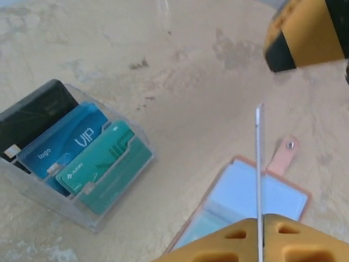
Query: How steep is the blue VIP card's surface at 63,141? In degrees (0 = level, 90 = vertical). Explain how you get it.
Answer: Normal (right, down, forward): [0.61, -0.11, -0.78]
Up: [-0.03, -0.64, -0.77]
Result: 49 degrees
